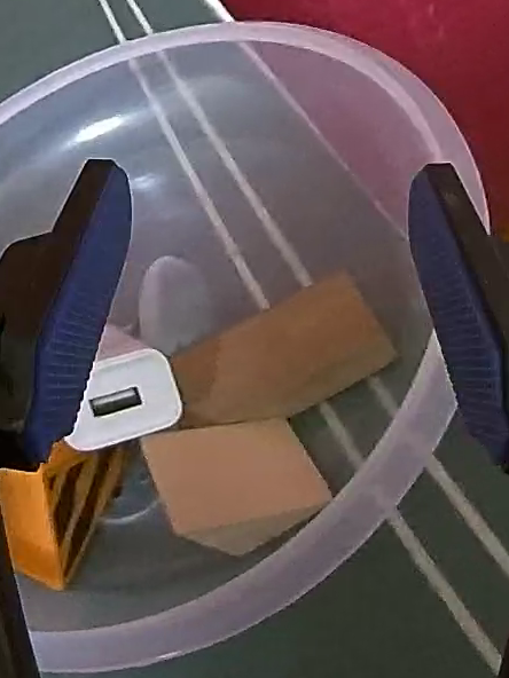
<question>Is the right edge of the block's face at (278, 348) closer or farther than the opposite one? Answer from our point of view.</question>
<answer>closer</answer>
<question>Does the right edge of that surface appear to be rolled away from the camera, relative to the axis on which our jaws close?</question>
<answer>no</answer>
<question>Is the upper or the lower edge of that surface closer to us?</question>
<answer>lower</answer>
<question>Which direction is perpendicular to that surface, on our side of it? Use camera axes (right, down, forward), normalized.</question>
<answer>x=-0.33, y=-0.39, z=-0.86</answer>
